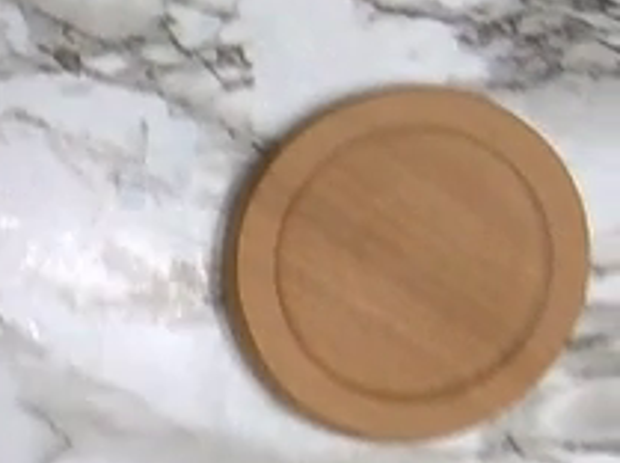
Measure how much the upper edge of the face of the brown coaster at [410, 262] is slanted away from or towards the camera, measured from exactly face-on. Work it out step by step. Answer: Normal (right, down, forward): (0.46, -0.04, -0.89)
Result: 1 degree away from the camera
